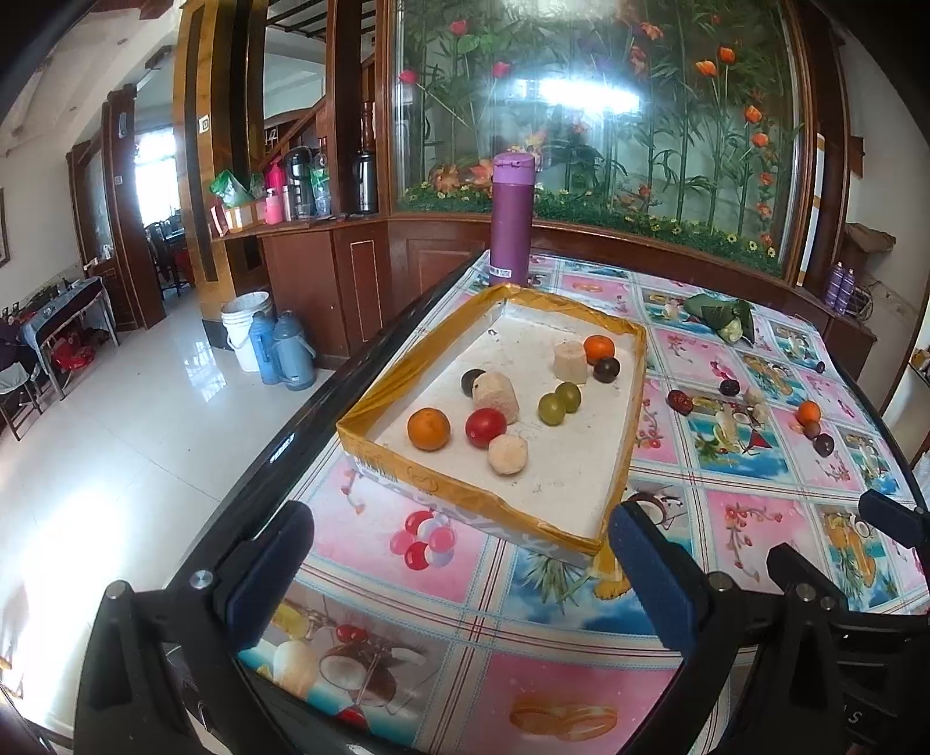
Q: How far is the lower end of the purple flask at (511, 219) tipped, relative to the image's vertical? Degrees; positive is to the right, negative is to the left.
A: -3
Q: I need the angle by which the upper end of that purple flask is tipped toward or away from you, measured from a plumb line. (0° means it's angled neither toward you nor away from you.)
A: Toward by 2°.
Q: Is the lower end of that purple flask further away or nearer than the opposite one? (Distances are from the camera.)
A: Further away.
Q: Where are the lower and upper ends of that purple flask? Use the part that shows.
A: (507, 286) and (514, 152)
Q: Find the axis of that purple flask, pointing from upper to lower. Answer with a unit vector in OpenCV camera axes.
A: x=-0.02, y=0.83, z=0.56
